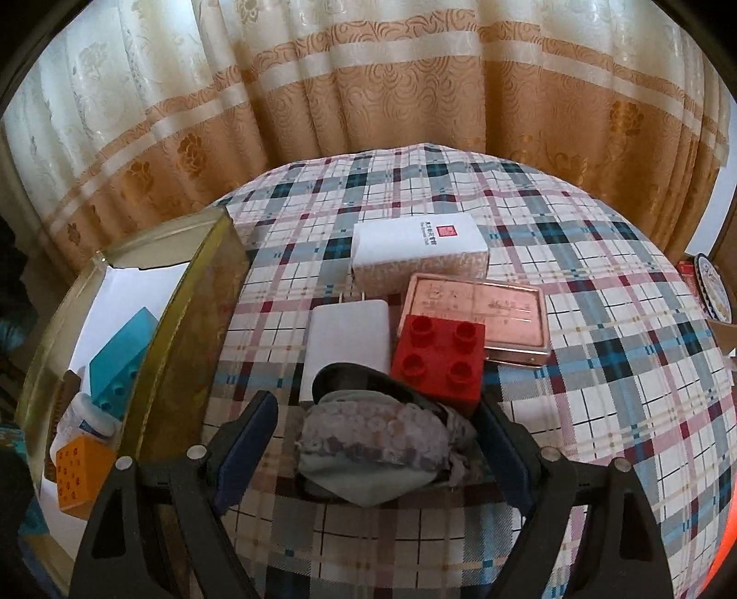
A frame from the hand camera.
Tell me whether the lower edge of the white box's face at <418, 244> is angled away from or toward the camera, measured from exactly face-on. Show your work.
Normal (right, down, forward): [-0.17, -0.62, -0.76]
Result: toward
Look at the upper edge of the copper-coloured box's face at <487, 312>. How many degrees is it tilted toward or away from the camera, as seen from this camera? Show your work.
Normal (right, down, forward): [-0.20, -0.61, -0.76]
Result: 36° away
